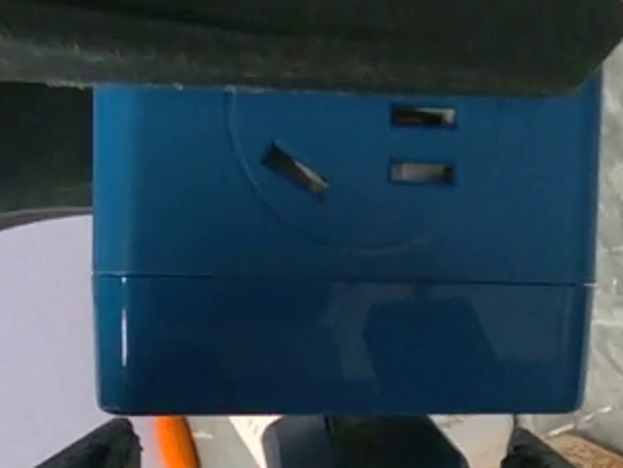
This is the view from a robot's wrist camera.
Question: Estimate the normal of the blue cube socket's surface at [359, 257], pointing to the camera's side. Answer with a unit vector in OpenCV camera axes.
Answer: (0.12, 0.04, -0.99)

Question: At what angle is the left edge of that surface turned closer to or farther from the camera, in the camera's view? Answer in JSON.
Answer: {"direction": "closer", "degrees": 10}

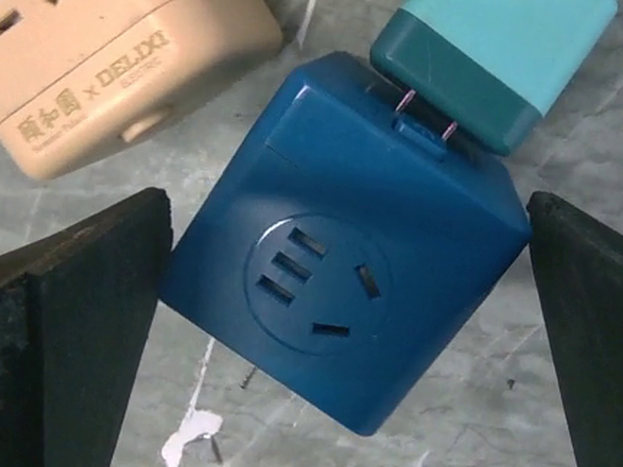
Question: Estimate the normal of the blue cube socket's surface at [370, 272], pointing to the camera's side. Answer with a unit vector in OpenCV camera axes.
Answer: (-0.17, 0.30, -0.94)

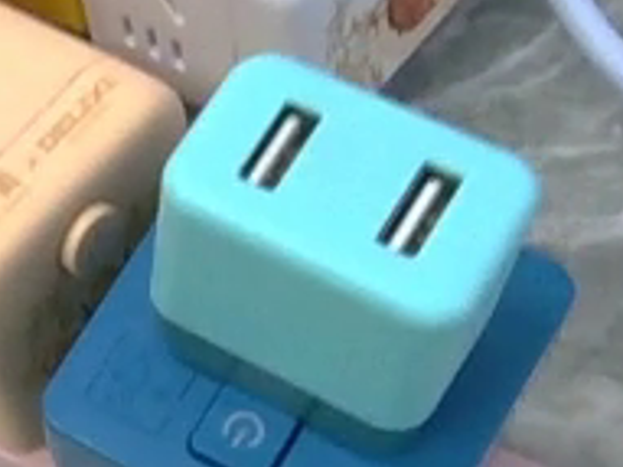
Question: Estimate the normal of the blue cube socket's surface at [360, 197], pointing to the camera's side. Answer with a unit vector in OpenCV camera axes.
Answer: (0.08, -0.46, -0.89)

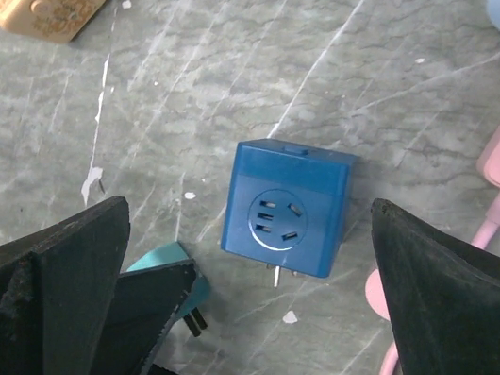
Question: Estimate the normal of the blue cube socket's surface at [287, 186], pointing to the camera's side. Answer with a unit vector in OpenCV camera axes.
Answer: (-0.31, 0.14, -0.94)

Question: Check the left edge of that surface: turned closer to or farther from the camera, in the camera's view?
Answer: Farther.

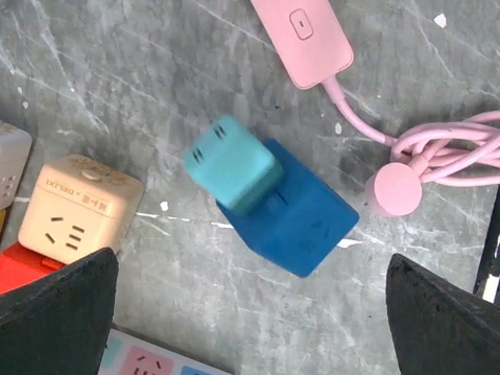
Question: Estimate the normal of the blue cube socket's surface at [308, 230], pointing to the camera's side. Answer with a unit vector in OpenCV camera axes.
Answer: (0.26, 0.38, -0.89)

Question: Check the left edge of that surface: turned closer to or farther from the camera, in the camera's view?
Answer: Closer.

